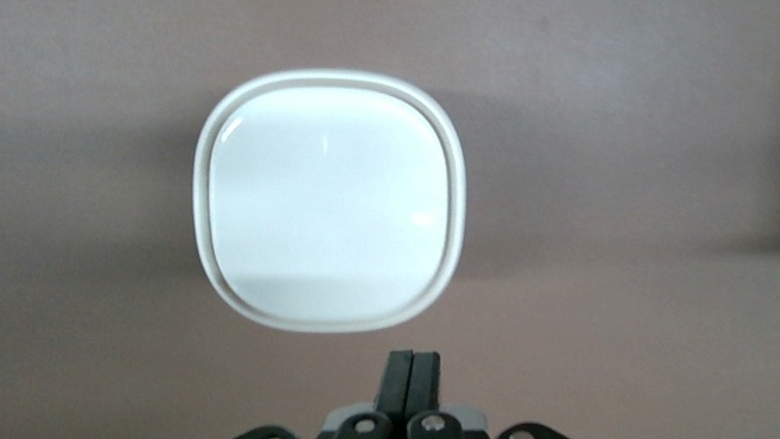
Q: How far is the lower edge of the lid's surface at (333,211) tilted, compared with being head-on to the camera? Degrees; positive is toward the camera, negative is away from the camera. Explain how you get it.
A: Normal (right, down, forward): [-0.01, 0.22, -0.97]
Result: -12
